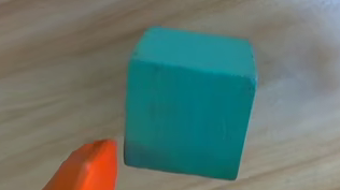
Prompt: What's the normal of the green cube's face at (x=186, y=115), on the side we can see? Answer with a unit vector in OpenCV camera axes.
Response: (-0.12, 0.40, -0.91)

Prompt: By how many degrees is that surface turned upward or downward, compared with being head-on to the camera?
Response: Downward by 27°

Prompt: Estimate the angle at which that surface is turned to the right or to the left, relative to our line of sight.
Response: To the left by 5°

